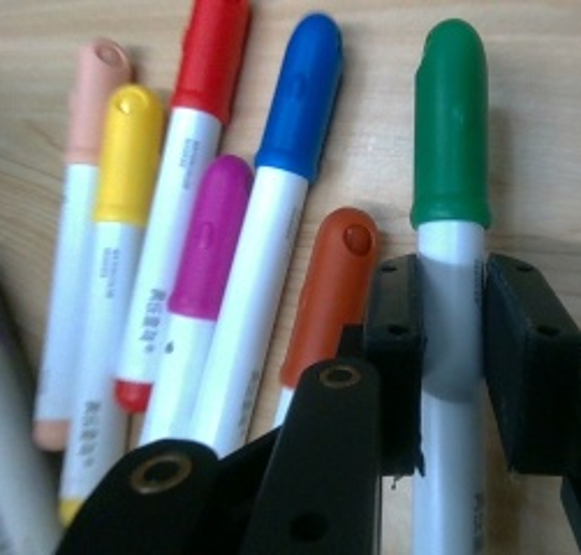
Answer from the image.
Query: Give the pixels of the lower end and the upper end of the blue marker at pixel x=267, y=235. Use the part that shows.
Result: x=211, y=453 and x=325, y=16
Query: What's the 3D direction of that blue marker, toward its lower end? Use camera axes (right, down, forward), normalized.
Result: (-0.24, 0.97, -0.01)
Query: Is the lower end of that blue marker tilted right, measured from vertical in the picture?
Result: no
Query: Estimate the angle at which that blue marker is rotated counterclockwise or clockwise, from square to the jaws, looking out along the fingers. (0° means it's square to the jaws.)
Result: 14 deg clockwise
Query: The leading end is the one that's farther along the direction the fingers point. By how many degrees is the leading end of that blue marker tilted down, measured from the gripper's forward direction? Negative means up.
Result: -68
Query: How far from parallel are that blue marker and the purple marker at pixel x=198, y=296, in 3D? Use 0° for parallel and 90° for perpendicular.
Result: 1 deg
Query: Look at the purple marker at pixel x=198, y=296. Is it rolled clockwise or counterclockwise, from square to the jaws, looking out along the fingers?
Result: clockwise
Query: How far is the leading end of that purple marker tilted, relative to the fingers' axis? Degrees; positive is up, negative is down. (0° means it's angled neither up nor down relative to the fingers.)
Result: 68
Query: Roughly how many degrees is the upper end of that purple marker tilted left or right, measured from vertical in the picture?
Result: 14 deg right
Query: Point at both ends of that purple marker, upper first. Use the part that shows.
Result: x=232, y=156 and x=163, y=445
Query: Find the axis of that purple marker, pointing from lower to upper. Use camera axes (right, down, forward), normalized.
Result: (0.22, -0.98, 0.02)
